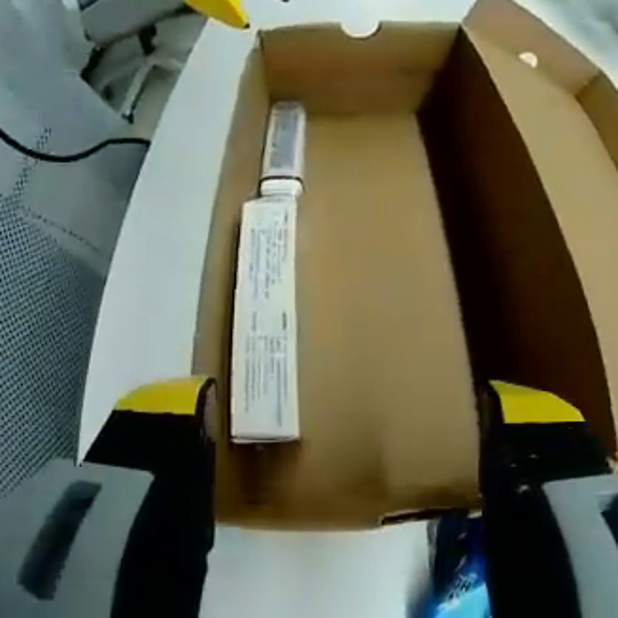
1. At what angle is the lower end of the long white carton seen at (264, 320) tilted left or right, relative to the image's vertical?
1 degree left
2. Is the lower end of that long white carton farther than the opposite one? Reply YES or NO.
NO
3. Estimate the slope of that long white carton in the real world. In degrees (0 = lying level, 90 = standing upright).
0 degrees
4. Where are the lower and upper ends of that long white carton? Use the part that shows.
(265, 444) and (269, 195)
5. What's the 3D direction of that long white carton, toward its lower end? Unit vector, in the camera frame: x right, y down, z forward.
(0.02, 0.93, -0.37)
